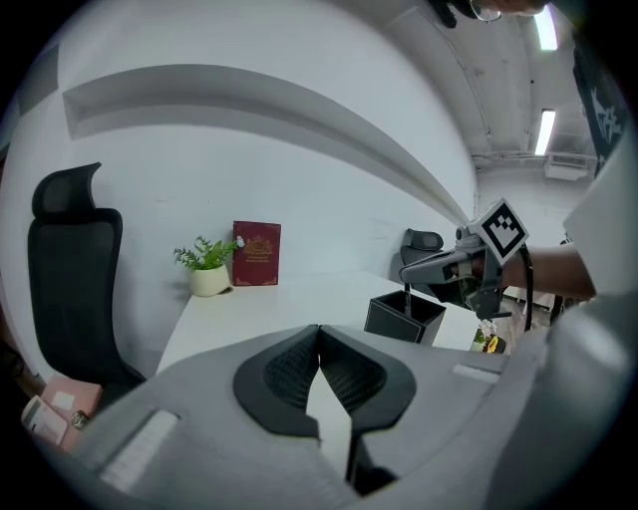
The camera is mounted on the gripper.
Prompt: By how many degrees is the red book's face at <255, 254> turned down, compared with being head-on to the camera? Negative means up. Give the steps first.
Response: Normal (right, down, forward): [0.41, 0.15, -0.90]
Result: 9

